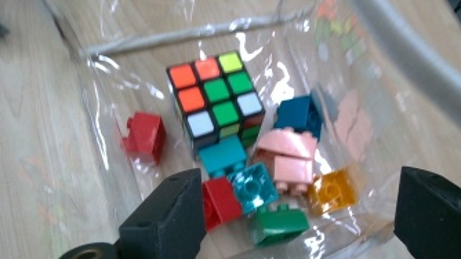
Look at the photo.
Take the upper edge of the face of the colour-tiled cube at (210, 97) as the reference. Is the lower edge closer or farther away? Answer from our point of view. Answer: Closer.
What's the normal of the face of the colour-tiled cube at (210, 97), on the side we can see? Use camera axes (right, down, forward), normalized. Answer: x=0.08, y=-0.37, z=-0.92
